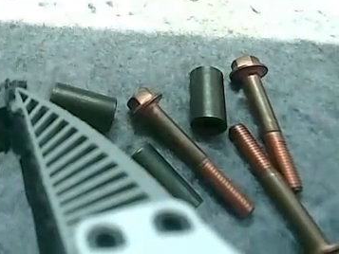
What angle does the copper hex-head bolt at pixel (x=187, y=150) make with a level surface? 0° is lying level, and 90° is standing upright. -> 5°.
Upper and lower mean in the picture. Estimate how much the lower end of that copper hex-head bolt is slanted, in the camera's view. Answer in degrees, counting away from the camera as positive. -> -2
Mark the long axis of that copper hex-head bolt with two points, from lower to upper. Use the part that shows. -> (x=250, y=213) and (x=133, y=94)
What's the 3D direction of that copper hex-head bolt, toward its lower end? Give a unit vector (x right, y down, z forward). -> (0.69, 0.72, -0.09)
